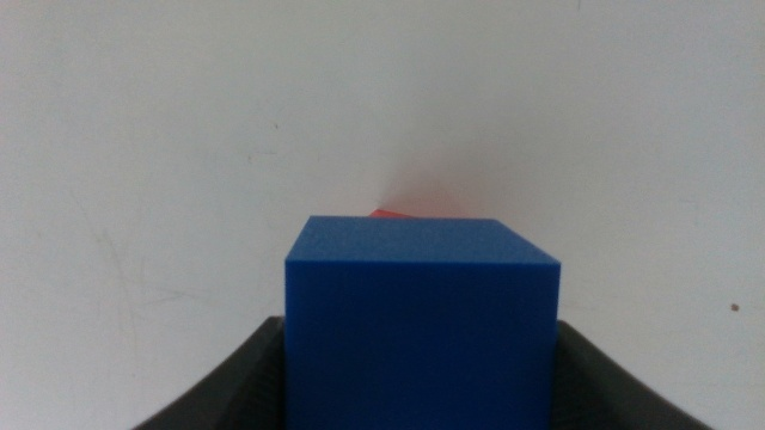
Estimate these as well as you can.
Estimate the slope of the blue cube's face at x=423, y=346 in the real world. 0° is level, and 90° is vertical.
6°
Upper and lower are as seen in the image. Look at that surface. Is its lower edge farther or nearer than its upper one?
farther
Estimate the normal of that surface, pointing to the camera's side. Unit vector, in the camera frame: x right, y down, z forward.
(0.04, 0.11, -0.99)
